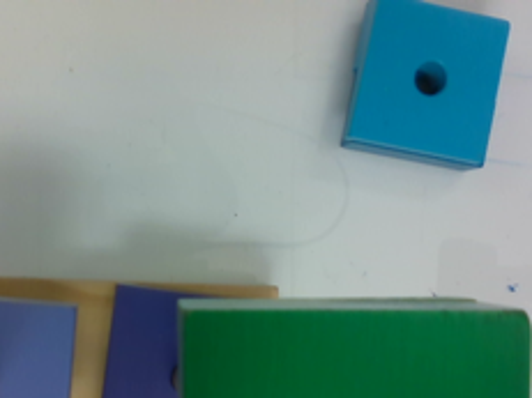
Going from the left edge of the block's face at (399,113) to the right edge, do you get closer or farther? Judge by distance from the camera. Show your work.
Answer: Normal (right, down, forward): [0.17, -0.03, -0.98]
Result: farther
